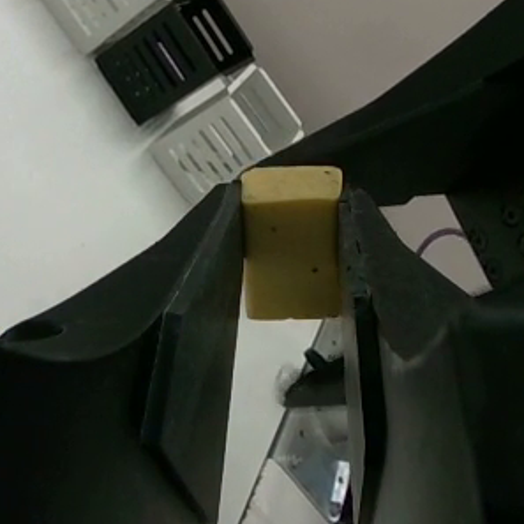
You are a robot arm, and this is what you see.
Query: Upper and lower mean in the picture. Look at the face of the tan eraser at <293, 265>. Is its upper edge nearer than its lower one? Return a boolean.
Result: True
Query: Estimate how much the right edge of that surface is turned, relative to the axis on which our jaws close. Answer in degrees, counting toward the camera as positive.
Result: -4
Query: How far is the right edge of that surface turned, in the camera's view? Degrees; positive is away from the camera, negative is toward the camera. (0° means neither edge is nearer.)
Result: 3
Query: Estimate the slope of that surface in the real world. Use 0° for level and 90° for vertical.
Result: 76°
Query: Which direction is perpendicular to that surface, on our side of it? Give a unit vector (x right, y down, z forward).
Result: [0.00, 0.61, -0.79]
